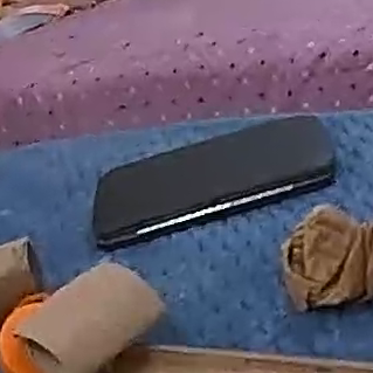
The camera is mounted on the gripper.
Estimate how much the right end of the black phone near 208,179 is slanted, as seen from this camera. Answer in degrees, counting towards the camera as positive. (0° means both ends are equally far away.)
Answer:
-2
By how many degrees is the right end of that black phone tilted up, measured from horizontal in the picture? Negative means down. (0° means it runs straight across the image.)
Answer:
19
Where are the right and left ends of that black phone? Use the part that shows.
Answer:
329,139 and 89,223
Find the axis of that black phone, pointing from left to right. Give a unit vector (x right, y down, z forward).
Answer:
(0.95, -0.31, 0.00)
